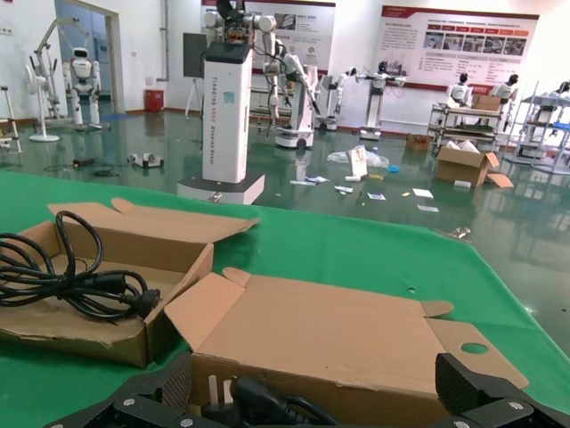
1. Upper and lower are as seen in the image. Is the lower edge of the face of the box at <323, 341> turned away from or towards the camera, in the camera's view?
towards
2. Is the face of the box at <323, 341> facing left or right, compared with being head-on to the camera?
right
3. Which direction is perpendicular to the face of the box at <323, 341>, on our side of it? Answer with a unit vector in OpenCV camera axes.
x=0.12, y=-0.98, z=-0.16
